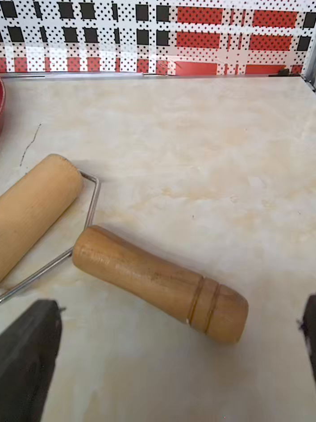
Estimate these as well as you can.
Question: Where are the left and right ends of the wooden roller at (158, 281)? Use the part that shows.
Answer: (76, 241) and (244, 324)

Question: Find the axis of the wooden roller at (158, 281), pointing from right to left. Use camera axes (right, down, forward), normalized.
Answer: [-0.91, -0.36, 0.21]

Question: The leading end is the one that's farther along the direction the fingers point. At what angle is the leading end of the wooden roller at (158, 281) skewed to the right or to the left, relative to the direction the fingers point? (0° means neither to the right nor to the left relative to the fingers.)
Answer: 70 degrees left

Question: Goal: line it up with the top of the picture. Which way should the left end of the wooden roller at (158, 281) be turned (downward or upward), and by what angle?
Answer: turn it 26 degrees down

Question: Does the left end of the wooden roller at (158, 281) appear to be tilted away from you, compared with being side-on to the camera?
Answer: yep

